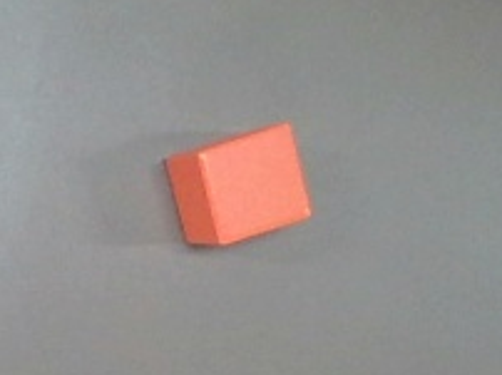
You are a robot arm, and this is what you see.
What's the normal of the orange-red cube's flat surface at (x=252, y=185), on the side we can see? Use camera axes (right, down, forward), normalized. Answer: x=0.35, y=0.00, z=-0.93
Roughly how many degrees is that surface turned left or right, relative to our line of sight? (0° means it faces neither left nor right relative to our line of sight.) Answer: Right by 21 deg
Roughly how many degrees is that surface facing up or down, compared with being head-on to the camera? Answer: 0 deg
